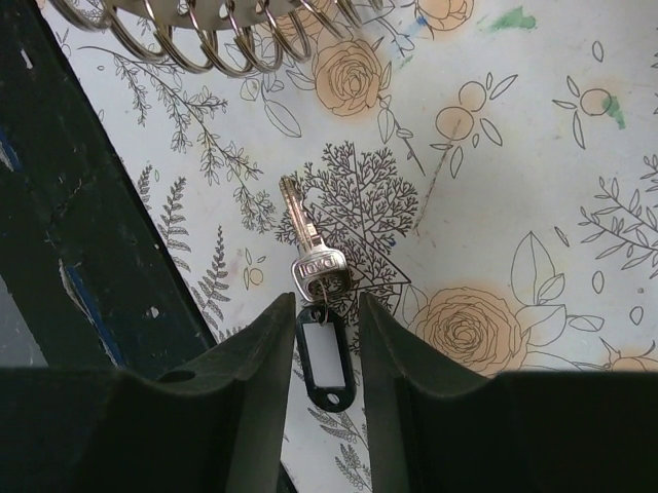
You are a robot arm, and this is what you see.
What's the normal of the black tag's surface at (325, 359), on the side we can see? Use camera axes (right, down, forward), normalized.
[-0.32, 0.18, -0.93]
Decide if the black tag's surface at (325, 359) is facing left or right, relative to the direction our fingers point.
left
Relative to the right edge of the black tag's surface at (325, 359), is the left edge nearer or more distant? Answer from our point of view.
more distant
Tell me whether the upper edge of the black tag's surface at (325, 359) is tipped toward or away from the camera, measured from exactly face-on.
toward
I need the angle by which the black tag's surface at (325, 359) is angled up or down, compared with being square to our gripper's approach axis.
up by 38°
